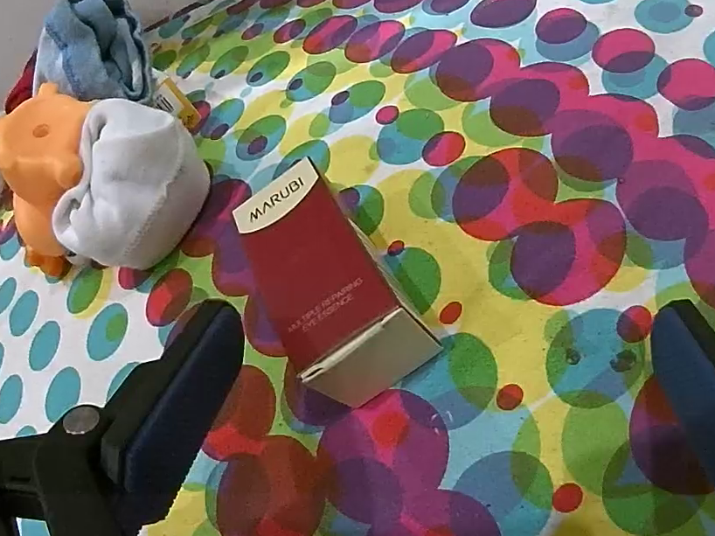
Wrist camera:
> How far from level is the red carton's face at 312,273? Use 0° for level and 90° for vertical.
0°.
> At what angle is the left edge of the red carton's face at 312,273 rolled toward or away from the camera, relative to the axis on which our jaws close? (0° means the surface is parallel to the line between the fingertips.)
Away by 17°.
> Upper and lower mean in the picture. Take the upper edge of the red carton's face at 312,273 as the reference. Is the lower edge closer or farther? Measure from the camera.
Closer.
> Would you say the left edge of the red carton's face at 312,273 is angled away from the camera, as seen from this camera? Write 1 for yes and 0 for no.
1
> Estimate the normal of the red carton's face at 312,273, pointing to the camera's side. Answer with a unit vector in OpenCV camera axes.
(-0.42, -0.47, -0.78)
